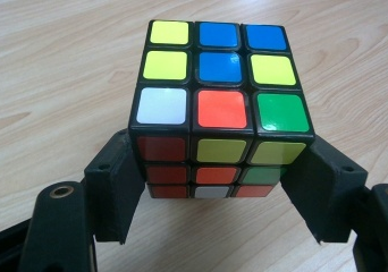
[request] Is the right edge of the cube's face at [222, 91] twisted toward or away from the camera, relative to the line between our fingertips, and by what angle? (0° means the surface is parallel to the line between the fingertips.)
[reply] 2 degrees away from the camera
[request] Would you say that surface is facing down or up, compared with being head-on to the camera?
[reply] Up
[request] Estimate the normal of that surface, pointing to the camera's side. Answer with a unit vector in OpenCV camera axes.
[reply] (0.05, -0.47, -0.88)
